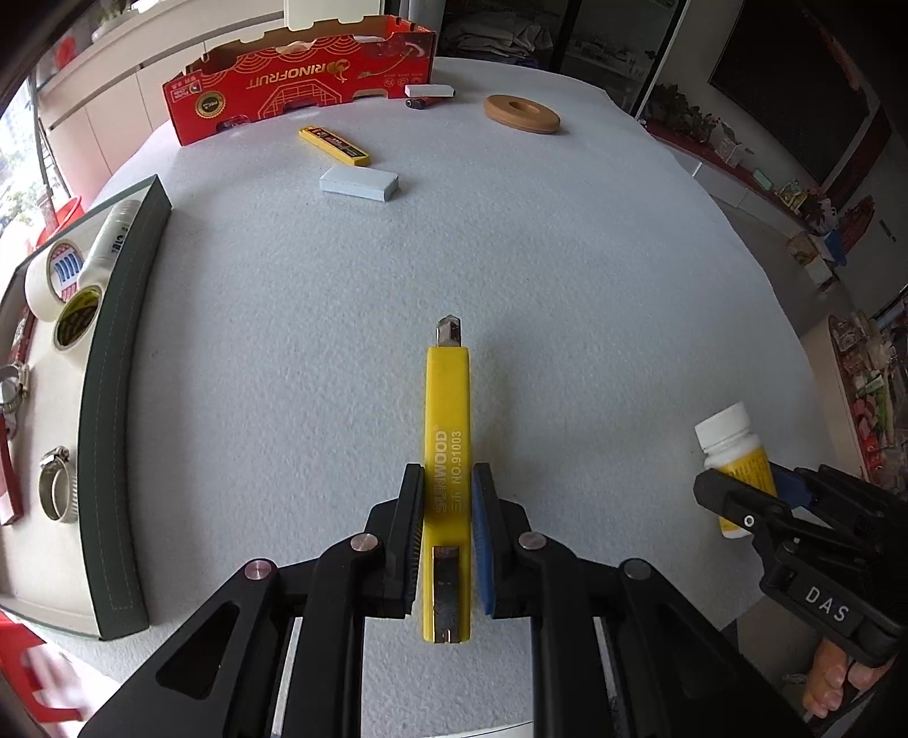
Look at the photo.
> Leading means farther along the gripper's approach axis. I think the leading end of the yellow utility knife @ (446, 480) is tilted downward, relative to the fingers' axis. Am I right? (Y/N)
N
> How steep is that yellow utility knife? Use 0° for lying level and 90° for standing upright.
3 degrees
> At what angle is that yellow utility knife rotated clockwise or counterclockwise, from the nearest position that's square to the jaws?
0 degrees
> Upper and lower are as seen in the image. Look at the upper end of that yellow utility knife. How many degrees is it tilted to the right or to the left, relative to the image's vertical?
0 degrees
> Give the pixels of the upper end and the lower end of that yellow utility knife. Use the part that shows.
(447, 315) and (445, 643)
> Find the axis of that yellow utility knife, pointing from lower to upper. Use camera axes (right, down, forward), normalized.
[0.00, -0.91, 0.41]
